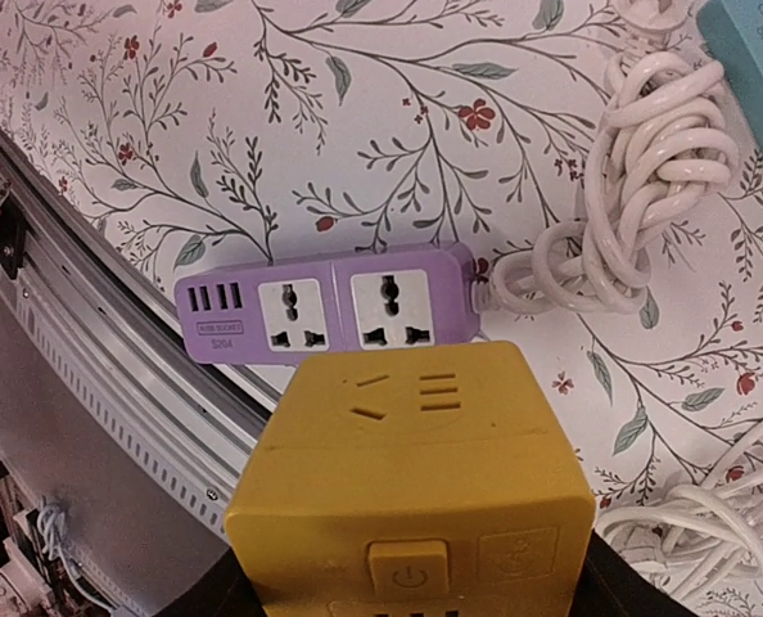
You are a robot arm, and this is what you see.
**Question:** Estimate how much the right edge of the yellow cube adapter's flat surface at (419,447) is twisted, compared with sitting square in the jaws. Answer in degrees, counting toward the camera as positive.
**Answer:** 2

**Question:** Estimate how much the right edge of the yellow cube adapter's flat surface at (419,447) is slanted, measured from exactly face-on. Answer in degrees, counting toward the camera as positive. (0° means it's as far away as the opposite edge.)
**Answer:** 5

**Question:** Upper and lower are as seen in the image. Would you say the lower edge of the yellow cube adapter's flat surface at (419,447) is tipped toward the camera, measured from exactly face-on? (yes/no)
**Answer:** yes

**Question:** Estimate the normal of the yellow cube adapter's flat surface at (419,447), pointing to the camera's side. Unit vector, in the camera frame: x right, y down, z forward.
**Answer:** [-0.09, -0.93, -0.36]

